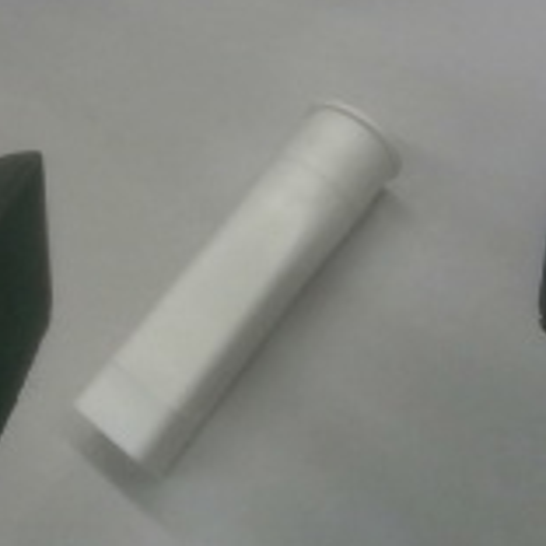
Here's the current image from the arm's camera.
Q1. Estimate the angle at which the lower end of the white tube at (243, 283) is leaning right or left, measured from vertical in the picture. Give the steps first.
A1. Ends: lower (110, 455); upper (369, 120)
Result: 38° left

